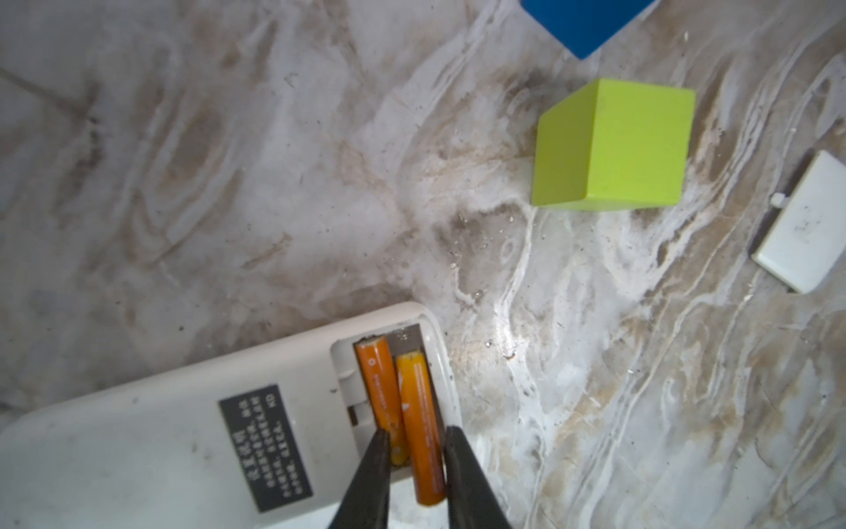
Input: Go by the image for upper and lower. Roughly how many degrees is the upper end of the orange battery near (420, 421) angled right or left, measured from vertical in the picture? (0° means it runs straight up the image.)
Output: Left by 9 degrees.
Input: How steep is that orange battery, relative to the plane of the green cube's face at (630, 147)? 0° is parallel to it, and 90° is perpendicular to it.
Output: 16 degrees.
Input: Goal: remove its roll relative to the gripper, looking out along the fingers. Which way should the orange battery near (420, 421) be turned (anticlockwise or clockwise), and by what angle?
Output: Turn it clockwise by 12 degrees.
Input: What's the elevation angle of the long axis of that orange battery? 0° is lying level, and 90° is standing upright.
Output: 16 degrees.
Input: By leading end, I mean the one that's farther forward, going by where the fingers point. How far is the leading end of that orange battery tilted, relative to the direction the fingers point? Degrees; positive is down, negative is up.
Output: -57
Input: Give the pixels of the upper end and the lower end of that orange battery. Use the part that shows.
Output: (409, 351) and (433, 504)
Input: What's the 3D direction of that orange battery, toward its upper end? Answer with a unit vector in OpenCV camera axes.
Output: [-0.18, -0.97, 0.15]
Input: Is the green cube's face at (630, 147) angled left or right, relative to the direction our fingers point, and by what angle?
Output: Right by 7 degrees.
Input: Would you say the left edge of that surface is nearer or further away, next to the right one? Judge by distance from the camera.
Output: Nearer.
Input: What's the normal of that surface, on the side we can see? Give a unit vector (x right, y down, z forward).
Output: [0.15, 0.10, -0.98]
